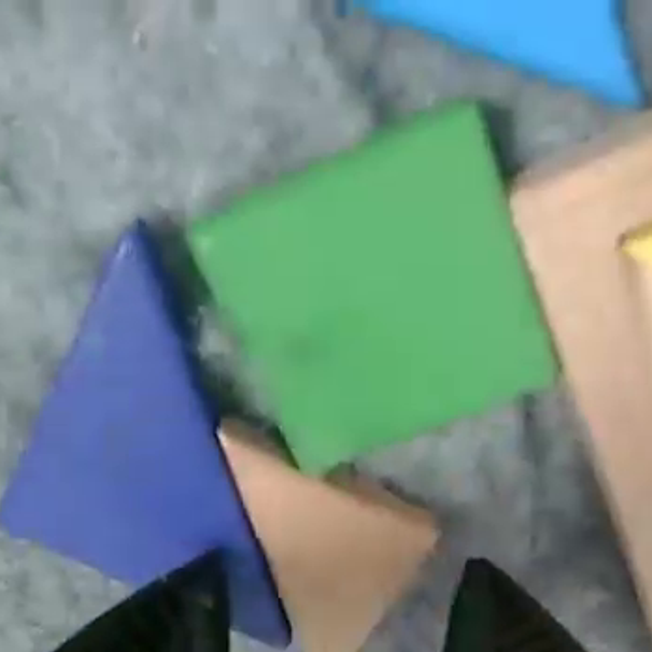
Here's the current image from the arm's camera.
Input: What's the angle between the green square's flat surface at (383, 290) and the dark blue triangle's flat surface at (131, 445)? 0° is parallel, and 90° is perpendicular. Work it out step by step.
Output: Normal (right, down, forward): [0.03, 0.35, -0.94]
Other normal: [0.00, 0.35, -0.94]
Result: 2°
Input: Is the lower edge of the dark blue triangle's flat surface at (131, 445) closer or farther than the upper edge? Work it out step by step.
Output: Normal (right, down, forward): [0.00, 0.35, -0.94]
Result: farther
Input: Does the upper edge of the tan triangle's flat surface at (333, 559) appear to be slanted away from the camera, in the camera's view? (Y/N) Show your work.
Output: Normal (right, down, forward): [0.02, 0.36, -0.93]
Result: N
